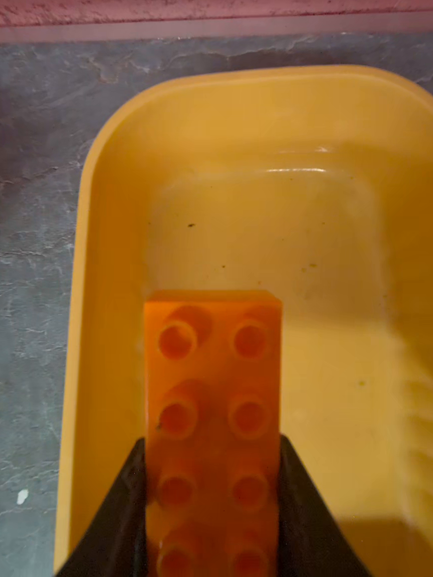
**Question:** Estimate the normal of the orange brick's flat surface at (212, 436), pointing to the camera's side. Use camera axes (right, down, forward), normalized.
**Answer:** [0.06, 0.06, -1.00]

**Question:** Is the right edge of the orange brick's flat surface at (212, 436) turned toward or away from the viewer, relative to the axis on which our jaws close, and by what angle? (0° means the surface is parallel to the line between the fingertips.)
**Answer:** Away by 1 deg.

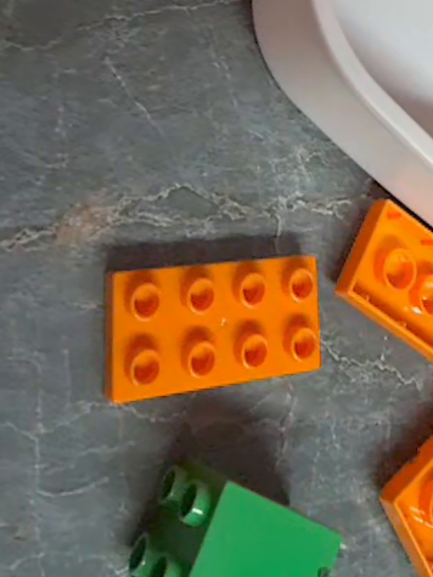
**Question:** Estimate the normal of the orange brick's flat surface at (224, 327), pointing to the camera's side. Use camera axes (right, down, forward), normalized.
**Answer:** [0.38, 0.02, -0.92]

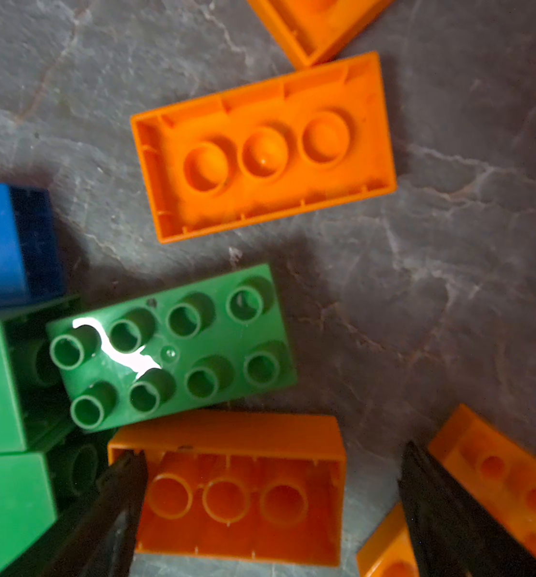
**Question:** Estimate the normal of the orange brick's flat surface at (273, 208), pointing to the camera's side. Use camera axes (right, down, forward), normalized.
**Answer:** [-0.06, 0.20, -0.98]

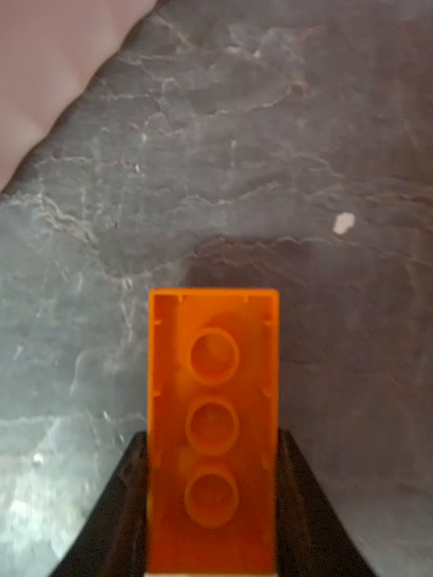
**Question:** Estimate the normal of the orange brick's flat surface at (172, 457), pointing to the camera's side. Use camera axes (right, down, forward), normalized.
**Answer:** [0.02, -0.01, -1.00]

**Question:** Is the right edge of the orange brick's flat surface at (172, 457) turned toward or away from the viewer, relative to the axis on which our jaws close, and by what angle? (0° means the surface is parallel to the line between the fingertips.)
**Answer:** Toward by 1 deg.

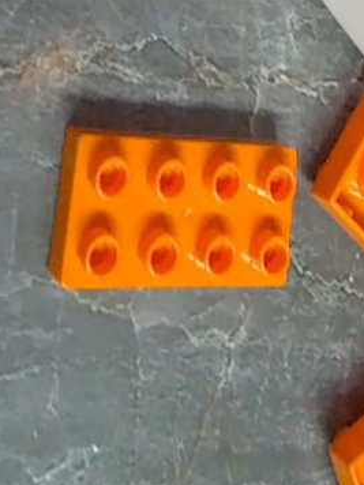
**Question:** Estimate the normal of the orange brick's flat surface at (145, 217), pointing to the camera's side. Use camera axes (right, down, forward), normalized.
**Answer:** [0.47, 0.24, -0.85]

